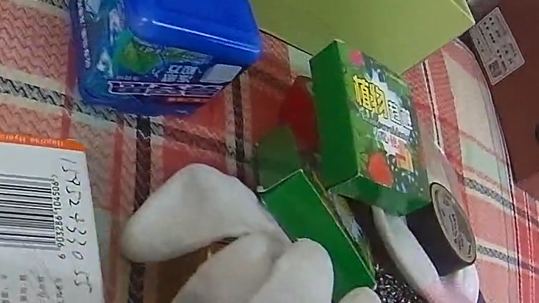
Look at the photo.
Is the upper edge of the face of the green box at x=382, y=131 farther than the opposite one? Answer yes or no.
Yes.
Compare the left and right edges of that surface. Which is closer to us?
Left.
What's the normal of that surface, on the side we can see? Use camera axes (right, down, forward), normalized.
(0.66, -0.31, -0.68)
